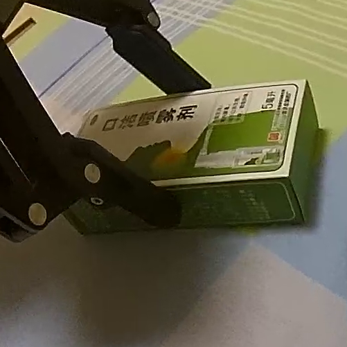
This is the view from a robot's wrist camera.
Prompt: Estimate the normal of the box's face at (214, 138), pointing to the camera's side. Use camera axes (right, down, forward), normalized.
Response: x=-0.39, y=-0.59, z=-0.71

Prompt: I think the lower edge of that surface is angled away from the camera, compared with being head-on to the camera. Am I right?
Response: no

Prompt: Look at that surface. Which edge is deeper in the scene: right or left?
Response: left

